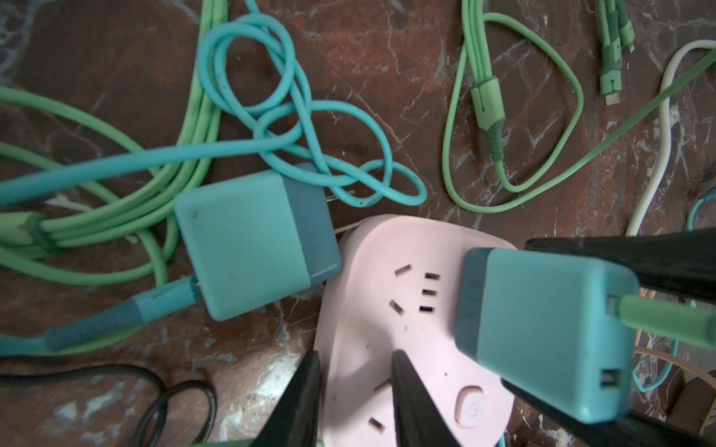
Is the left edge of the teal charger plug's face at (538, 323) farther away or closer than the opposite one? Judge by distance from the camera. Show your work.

Normal (right, down, forward): (-0.89, -0.20, -0.41)
Result: Farther away.

